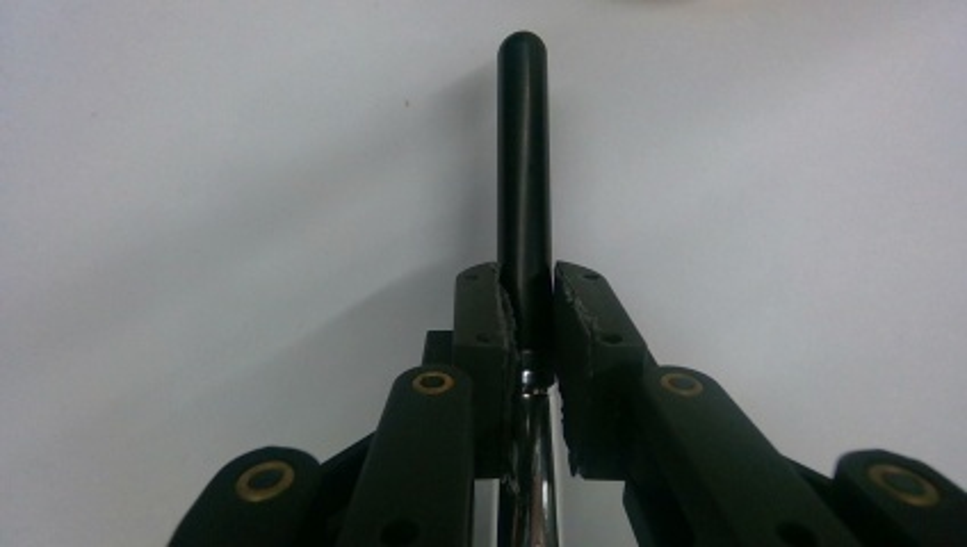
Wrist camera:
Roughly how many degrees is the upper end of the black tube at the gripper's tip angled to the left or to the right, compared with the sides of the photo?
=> To the left by 2 degrees
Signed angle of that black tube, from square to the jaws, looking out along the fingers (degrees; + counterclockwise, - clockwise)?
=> 2
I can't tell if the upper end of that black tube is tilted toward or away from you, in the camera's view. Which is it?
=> Away from me
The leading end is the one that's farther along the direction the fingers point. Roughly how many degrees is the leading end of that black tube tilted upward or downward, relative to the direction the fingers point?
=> Upward by 67 degrees
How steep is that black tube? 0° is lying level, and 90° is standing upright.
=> 5 degrees
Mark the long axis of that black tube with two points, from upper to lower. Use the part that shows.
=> column 519, row 32 and column 533, row 379
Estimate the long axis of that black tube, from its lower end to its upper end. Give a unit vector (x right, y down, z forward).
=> (-0.03, -0.99, 0.10)
